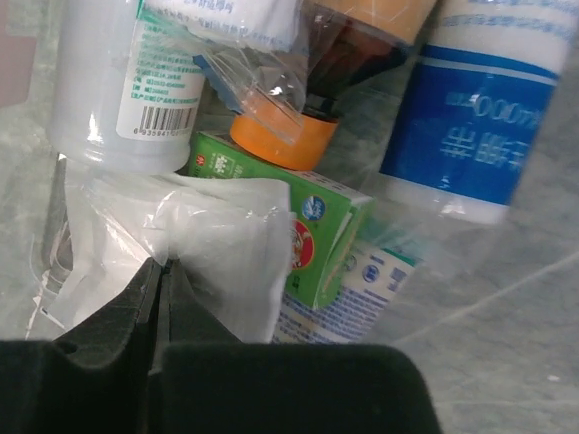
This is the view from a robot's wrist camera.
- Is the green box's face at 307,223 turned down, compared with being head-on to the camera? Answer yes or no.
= yes
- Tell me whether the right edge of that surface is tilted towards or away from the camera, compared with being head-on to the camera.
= towards
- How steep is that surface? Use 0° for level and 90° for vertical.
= 25 deg
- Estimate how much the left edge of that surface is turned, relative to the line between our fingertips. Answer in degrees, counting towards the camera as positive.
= -32
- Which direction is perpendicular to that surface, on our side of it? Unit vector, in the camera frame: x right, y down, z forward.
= x=-0.31, y=0.20, z=-0.93
